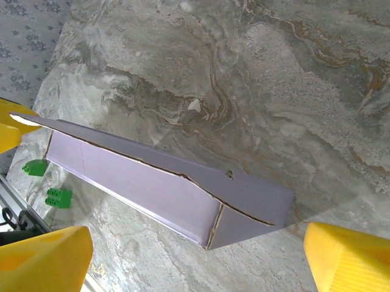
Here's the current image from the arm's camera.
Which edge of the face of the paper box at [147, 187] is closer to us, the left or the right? The right edge
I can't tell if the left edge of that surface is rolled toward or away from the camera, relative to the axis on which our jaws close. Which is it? Away from the camera
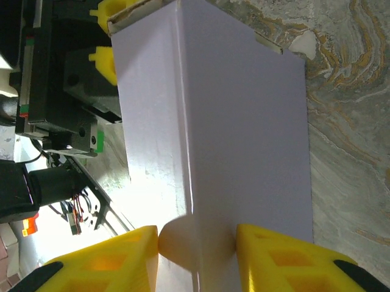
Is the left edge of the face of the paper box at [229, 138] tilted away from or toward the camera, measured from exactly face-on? Toward the camera
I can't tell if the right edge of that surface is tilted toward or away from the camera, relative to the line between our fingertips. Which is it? Away from the camera
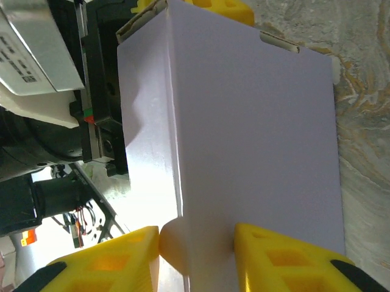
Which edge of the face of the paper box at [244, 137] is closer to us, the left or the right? The left edge
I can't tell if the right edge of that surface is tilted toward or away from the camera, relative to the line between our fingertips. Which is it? Away from the camera
